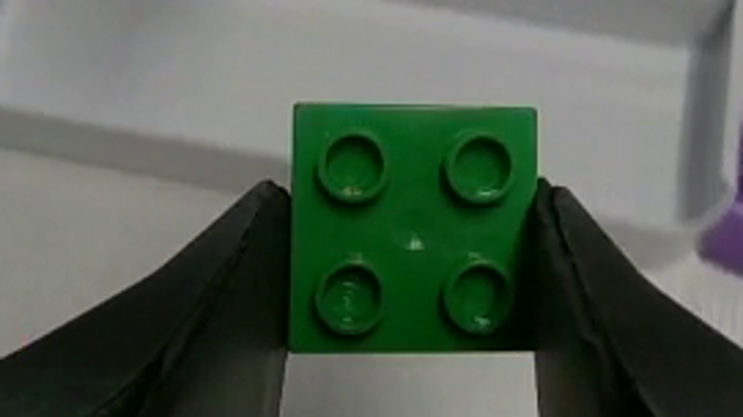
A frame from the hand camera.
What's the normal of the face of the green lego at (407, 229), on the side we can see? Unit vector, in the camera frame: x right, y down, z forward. (-0.01, -0.03, -1.00)
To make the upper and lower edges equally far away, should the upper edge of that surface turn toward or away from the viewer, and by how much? Turn it toward the viewer by 1 degree.
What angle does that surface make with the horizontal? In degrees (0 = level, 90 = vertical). 16 degrees.
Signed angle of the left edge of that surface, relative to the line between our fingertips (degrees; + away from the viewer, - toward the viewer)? -4
